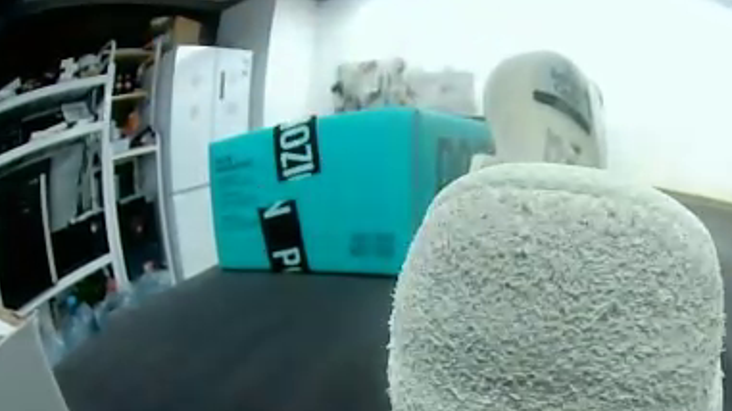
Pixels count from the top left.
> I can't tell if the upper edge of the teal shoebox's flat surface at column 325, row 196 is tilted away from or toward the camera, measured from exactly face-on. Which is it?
Toward
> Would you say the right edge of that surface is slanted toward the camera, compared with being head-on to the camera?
Yes
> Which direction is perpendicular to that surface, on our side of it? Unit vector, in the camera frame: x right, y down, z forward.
[-0.49, 0.16, -0.86]
